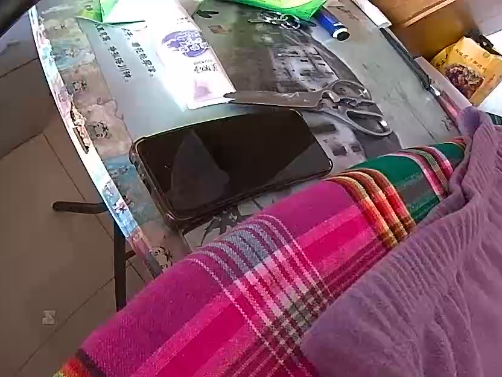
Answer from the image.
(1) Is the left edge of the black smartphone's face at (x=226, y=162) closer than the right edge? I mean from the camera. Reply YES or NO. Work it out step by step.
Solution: Normal (right, down, forward): x=0.47, y=-0.49, z=-0.73
Result: YES
